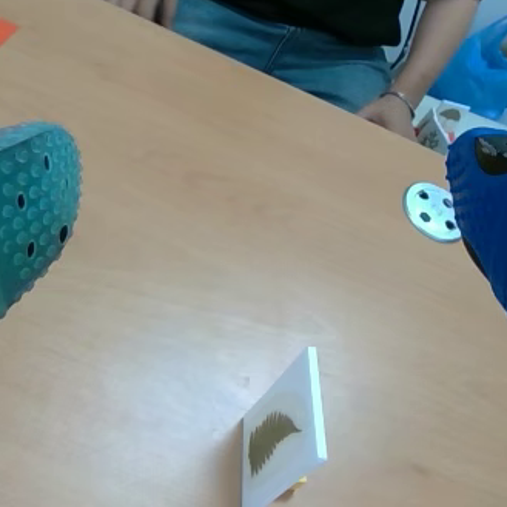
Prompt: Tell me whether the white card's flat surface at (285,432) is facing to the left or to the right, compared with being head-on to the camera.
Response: to the left

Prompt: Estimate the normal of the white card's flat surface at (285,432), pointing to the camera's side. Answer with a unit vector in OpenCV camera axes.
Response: [-0.92, -0.17, -0.35]

